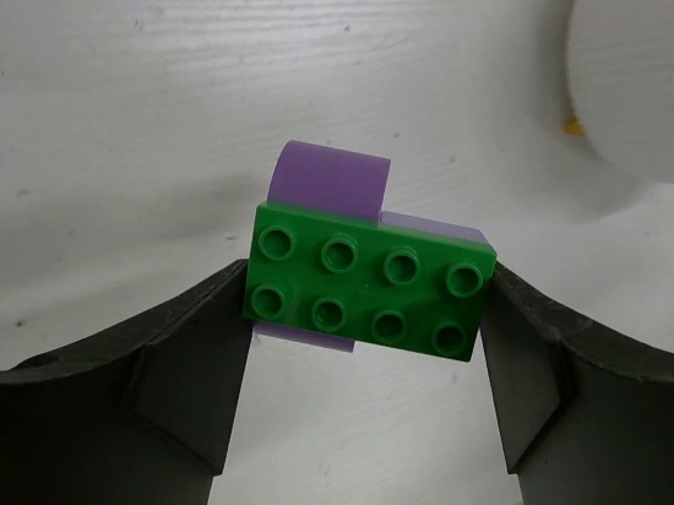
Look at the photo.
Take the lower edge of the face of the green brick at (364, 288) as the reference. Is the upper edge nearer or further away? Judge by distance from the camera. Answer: nearer
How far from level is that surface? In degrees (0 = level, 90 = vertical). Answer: 27°
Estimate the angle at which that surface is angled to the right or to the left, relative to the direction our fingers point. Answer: left by 1°
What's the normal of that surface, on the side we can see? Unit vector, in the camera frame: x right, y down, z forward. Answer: (-0.11, 0.21, -0.97)
